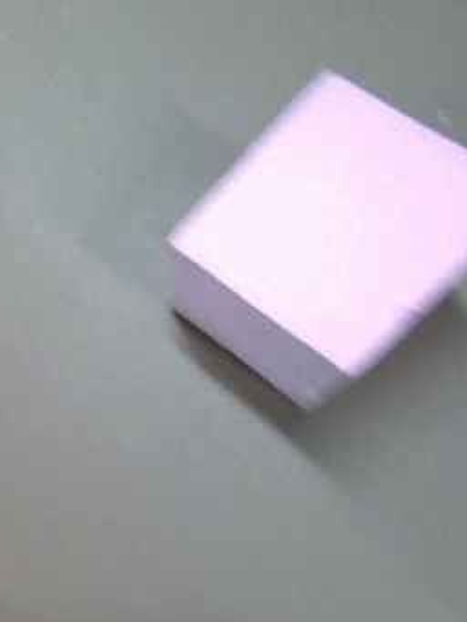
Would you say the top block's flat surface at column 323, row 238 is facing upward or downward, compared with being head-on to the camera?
Upward.
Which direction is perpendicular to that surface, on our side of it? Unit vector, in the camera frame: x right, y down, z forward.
[0.04, -0.26, -0.96]
